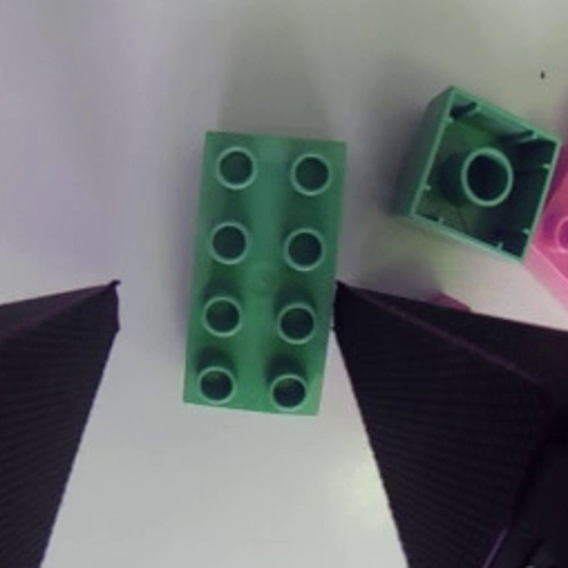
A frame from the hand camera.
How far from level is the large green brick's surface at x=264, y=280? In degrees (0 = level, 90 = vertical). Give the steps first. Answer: Normal (right, down, forward): [0.01, 0.15, -0.99]
Up: [0.02, 0.15, -0.99]
Result: 1°
